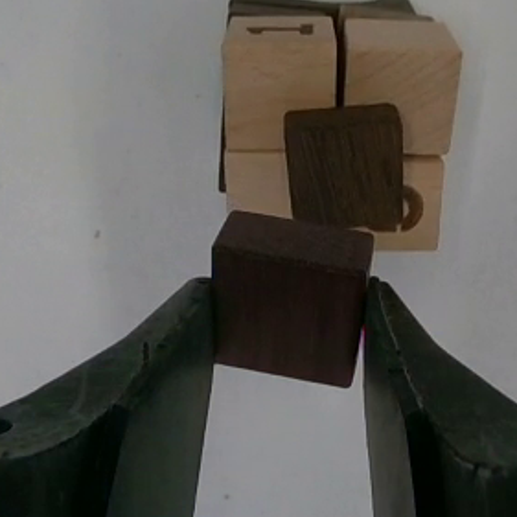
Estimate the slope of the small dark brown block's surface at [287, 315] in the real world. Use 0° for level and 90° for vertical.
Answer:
11°.
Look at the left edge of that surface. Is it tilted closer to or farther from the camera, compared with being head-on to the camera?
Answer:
Farther.
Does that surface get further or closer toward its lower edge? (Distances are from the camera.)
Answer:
Further.
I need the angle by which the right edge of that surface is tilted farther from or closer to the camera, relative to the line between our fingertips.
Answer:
Closer by 10°.
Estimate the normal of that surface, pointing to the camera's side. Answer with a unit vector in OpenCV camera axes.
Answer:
x=-0.24, y=0.56, z=-0.80
